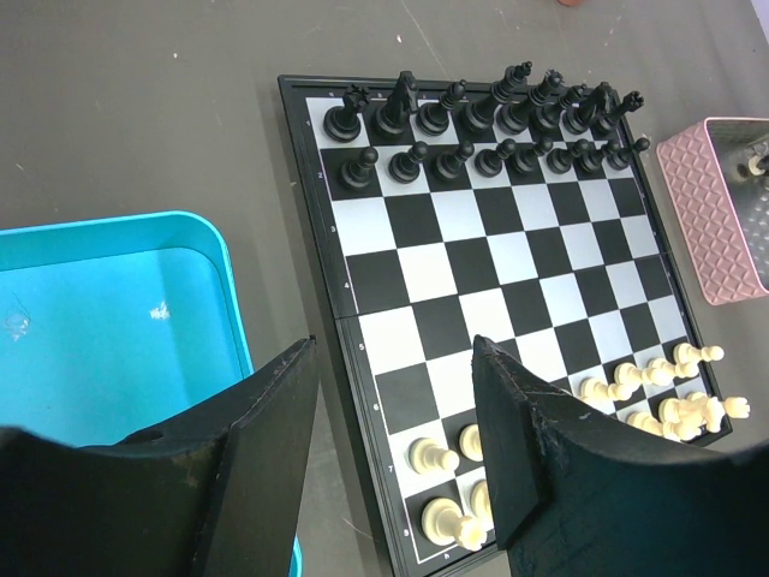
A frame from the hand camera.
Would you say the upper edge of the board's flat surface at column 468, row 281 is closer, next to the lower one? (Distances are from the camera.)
No
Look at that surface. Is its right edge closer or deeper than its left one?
Deeper
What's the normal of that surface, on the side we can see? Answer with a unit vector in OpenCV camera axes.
(0.39, -0.22, -0.89)
